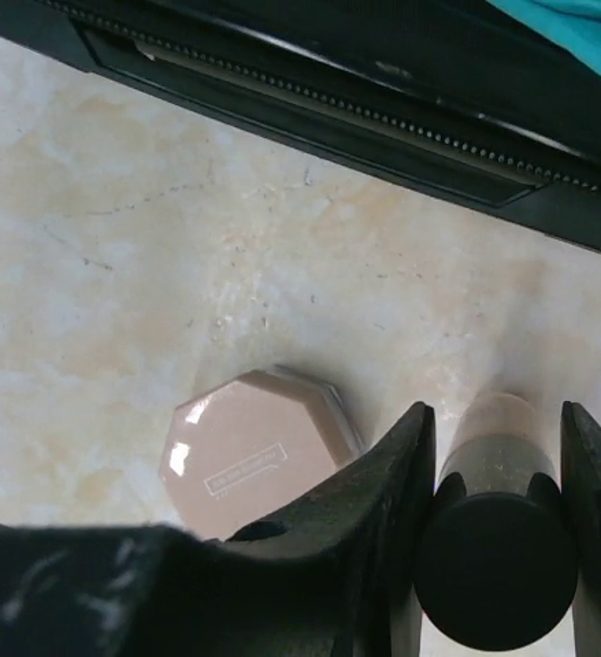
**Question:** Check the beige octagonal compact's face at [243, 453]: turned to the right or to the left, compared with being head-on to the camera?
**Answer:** Left

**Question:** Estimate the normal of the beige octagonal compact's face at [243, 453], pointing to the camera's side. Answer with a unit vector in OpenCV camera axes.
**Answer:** x=-0.42, y=0.07, z=-0.91

